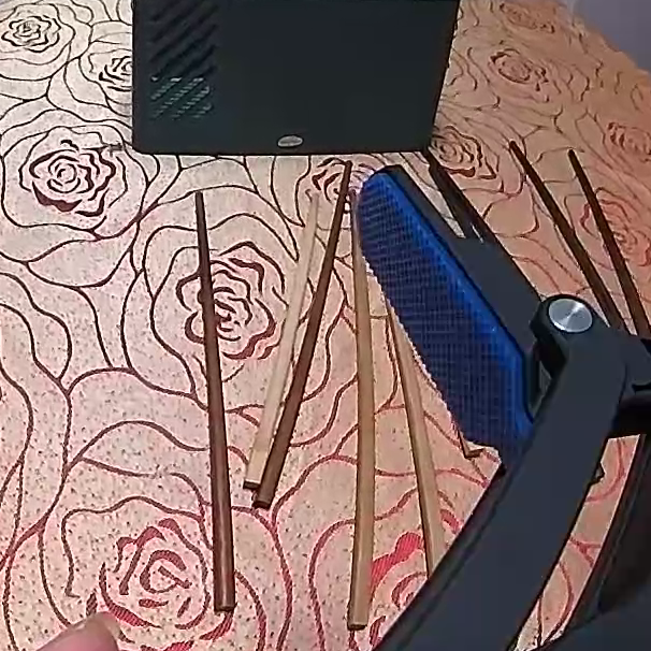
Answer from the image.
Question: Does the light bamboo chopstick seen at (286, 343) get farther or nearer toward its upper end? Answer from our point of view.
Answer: farther

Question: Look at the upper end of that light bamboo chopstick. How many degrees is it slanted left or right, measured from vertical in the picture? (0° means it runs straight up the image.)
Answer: right by 13°

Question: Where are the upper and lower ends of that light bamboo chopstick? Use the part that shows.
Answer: (315, 194) and (247, 489)

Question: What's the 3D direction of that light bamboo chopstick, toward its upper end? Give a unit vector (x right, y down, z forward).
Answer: (0.09, -0.73, 0.67)

